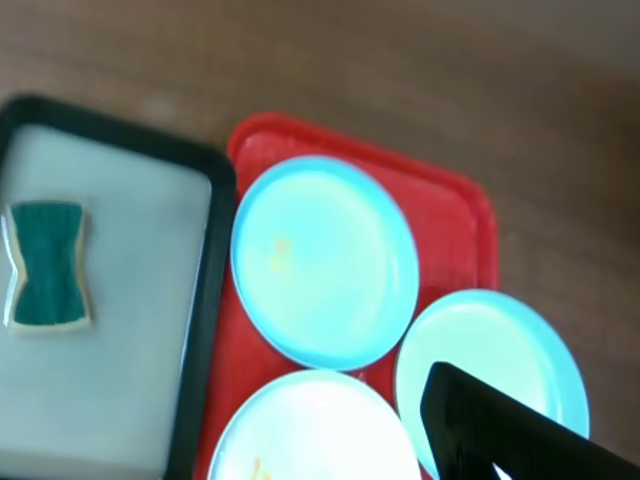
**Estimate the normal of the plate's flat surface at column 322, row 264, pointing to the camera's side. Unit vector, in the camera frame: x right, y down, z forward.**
(0.50, -0.20, -0.84)

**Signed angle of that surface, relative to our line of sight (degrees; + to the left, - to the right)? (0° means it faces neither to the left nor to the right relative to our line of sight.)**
-31

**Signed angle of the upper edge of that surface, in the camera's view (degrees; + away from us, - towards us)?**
10

